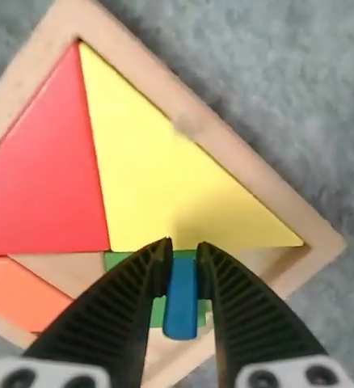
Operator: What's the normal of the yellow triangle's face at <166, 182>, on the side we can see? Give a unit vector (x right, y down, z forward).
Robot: [-0.03, 0.41, -0.91]
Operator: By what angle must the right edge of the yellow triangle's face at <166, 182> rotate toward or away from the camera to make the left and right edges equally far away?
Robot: turn it away from the camera by 4 deg
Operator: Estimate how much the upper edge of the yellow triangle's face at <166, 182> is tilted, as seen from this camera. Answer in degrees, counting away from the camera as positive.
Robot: -22
